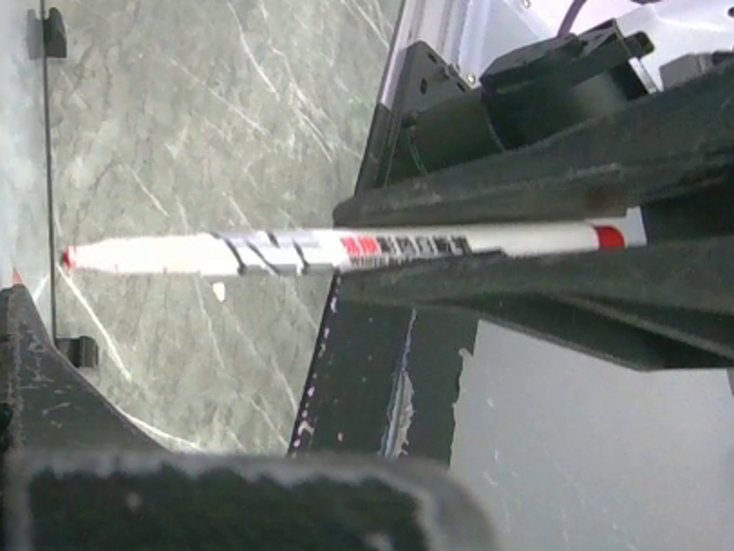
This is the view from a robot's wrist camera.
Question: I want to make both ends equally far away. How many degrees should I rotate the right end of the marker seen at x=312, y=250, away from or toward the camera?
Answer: turn it 24 deg toward the camera

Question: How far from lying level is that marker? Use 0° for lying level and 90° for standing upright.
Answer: 28 deg

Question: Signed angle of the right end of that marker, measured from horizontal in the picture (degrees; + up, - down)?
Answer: 3

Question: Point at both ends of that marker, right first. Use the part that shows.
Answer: x=624, y=235 and x=62, y=262

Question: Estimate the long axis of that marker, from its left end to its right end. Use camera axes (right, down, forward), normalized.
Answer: (0.90, -0.06, 0.43)

